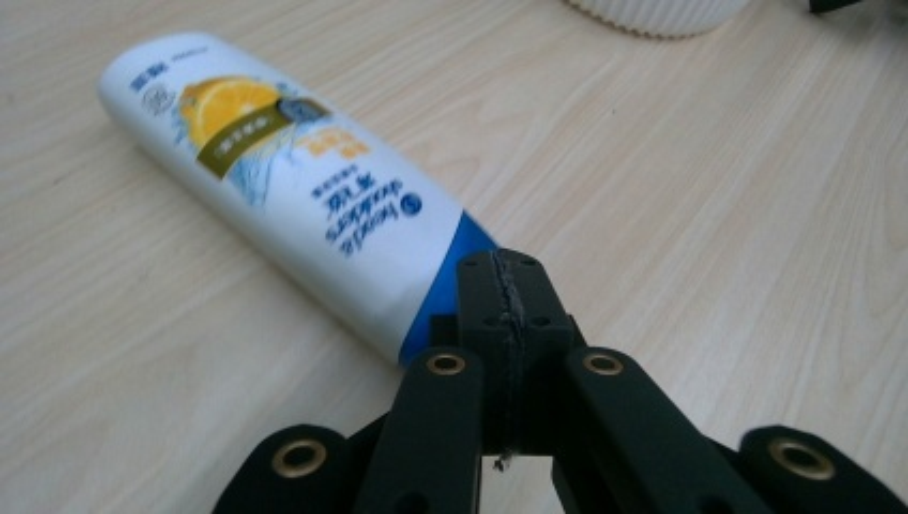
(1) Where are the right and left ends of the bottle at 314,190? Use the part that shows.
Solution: 457,305 and 130,43
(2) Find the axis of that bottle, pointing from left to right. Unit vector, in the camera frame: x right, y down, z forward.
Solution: (0.77, 0.59, -0.24)
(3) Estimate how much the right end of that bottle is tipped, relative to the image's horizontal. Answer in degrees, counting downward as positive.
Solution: 39
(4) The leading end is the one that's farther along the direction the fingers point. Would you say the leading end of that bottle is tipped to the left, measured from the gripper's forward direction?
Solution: yes
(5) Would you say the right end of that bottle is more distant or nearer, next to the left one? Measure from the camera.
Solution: nearer
